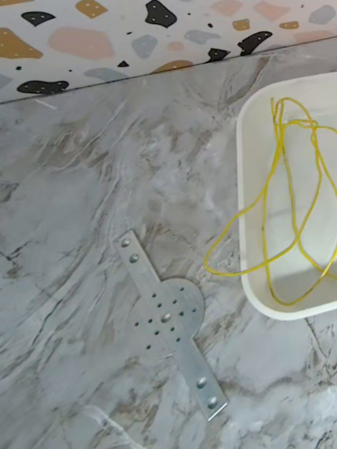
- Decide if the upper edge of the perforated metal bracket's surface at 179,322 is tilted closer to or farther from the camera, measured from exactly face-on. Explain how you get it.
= Normal (right, down, forward): [-0.37, -0.32, -0.87]
Result: Farther.
